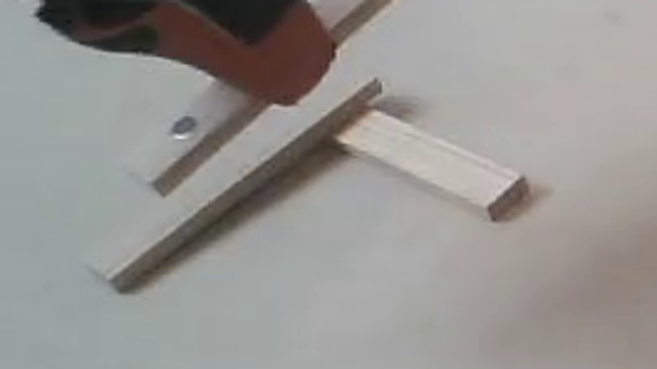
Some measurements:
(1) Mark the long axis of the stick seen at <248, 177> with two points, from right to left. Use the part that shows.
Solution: <381, 84> and <103, 280>
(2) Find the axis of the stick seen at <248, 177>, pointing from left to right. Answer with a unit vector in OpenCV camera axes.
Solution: x=0.78, y=-0.61, z=0.15
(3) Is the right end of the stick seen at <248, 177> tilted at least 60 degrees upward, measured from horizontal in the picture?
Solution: No.
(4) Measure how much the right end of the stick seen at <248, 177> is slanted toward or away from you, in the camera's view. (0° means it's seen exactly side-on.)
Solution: 6 degrees away.
